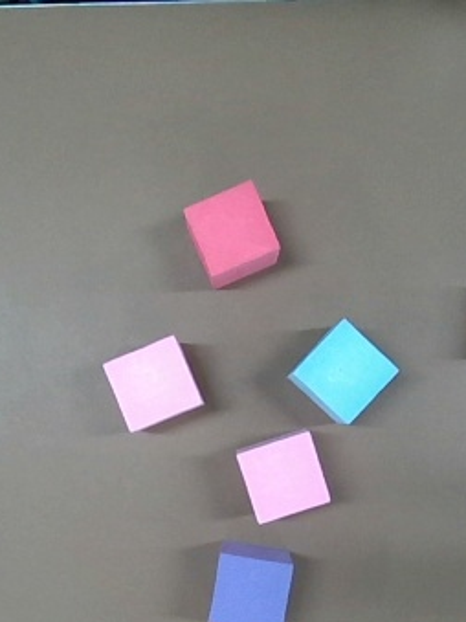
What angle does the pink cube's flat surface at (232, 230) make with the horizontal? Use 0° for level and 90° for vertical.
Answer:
2 degrees
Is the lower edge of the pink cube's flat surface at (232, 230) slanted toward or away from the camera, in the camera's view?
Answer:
toward
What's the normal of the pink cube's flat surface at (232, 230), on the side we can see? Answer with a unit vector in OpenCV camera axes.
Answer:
(-0.03, -0.11, -0.99)
